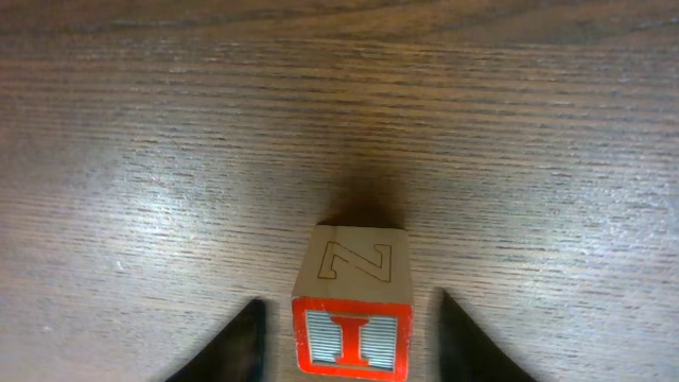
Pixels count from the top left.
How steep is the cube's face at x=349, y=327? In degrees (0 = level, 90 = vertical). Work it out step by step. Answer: Normal (right, down, forward): [-0.12, 0.45, -0.89]
Up: [-0.13, 0.47, -0.87]
Result: 2 deg
